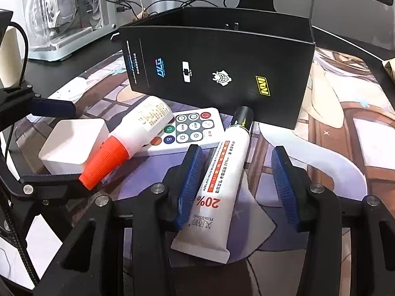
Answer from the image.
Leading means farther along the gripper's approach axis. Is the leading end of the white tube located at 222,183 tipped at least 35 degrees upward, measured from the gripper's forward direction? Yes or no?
No
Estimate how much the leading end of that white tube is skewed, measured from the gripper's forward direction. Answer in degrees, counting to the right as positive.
15
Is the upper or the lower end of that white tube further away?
Upper
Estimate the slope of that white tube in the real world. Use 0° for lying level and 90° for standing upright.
6 degrees
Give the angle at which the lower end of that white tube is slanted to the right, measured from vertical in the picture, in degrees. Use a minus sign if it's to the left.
-17
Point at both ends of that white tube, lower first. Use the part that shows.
198,258 and 245,106
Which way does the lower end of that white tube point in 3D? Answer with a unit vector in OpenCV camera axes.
(-0.35, 0.79, -0.51)
